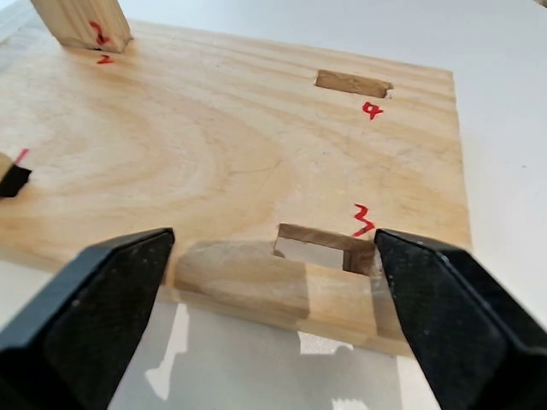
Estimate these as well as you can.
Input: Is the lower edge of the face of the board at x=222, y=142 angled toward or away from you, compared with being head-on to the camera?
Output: Toward me.
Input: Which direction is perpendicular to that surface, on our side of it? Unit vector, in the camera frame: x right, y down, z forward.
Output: x=0.03, y=-0.52, z=-0.85
